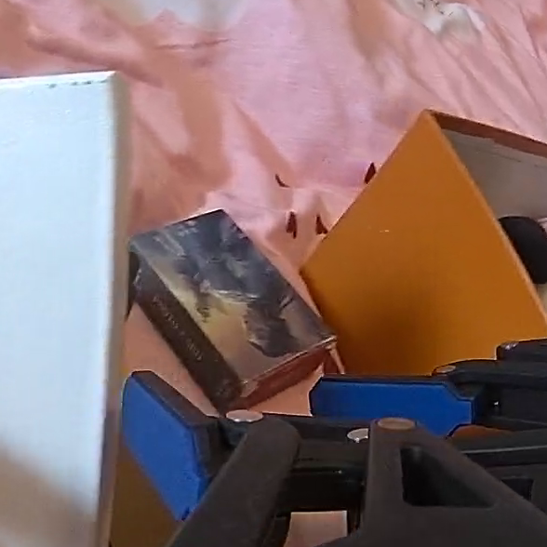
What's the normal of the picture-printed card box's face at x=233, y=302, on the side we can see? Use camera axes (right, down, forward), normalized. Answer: (0.36, -0.67, -0.65)
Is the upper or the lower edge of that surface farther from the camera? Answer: The upper edge
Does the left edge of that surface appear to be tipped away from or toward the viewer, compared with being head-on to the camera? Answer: Toward the viewer
